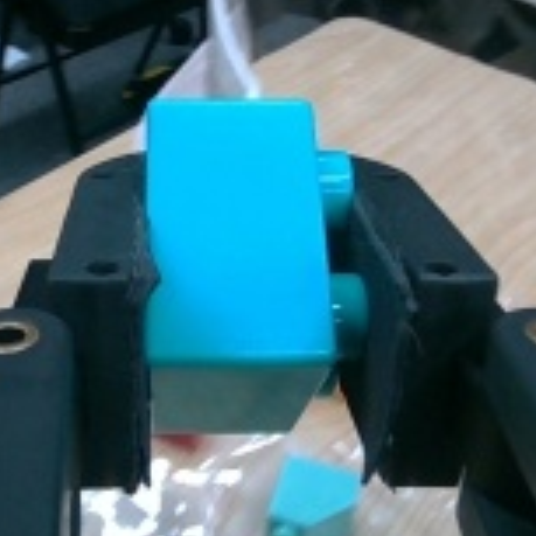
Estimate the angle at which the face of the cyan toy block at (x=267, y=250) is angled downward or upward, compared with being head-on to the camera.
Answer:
upward by 28°
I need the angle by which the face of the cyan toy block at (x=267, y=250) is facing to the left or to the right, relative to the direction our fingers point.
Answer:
to the right by 1°
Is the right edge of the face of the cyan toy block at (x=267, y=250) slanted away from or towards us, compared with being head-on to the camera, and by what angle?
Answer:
away from us by 6°
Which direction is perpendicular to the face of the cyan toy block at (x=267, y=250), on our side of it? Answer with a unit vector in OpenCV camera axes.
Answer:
(0.10, -0.45, -0.89)
